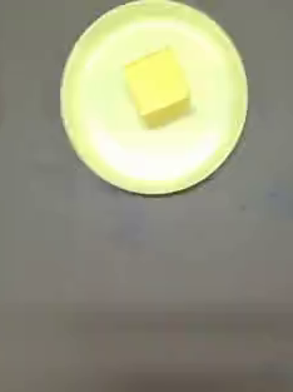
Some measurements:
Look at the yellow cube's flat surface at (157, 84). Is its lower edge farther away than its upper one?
No

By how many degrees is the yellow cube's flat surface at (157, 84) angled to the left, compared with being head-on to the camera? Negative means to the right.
4

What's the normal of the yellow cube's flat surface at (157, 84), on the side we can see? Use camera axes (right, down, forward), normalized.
x=-0.08, y=-0.08, z=-0.99

